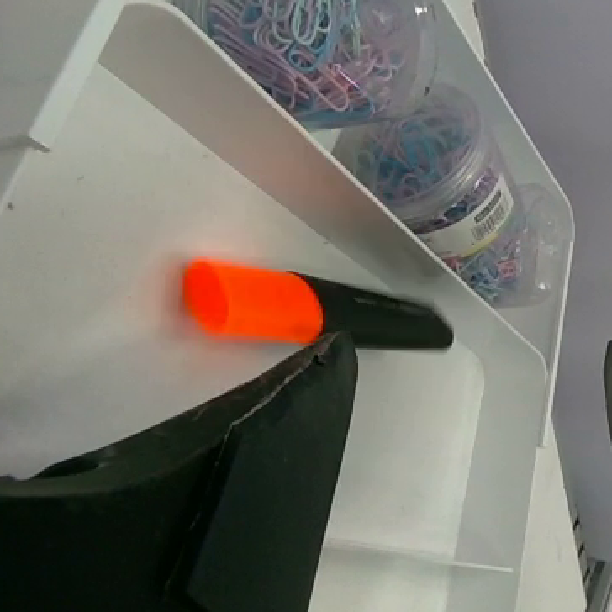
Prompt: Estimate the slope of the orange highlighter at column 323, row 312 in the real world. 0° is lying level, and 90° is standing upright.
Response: 6°.

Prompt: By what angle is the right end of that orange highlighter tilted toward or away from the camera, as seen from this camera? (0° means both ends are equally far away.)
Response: 47° away.

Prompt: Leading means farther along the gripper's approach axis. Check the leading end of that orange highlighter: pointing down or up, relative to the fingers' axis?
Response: Down.

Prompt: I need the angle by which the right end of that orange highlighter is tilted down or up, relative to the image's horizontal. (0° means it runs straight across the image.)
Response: 8° down.

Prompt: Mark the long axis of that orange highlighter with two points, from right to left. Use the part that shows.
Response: column 454, row 331 and column 180, row 292

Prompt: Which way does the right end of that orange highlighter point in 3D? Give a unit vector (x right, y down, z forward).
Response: x=0.72, y=0.11, z=0.68

